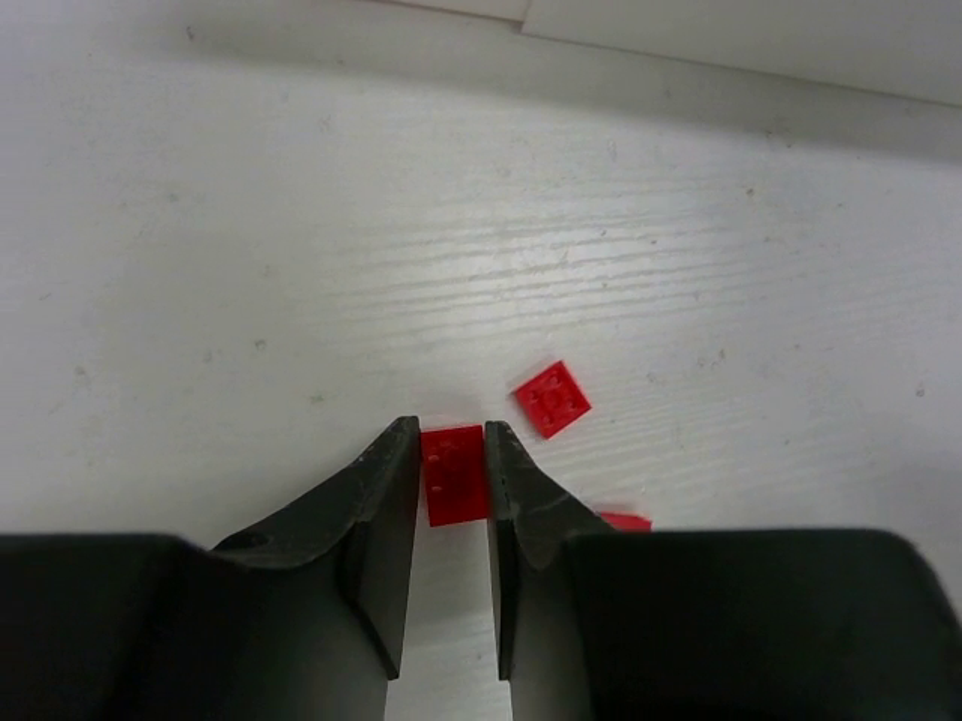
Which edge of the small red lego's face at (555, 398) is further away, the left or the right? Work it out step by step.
Normal (right, down, forward): [0.07, -0.09, -0.99]
Result: Right.
